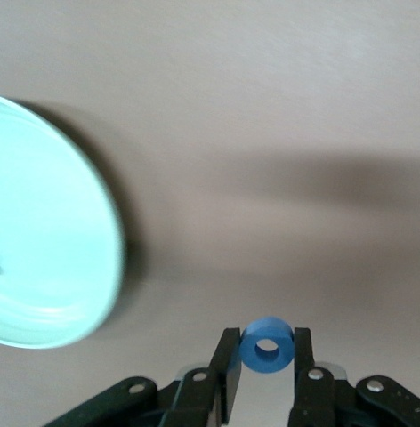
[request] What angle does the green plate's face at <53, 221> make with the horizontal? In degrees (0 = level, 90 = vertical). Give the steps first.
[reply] Normal (right, down, forward): [-0.38, 0.28, -0.88]
Up: [-0.35, 0.29, -0.89]
Result: 2°
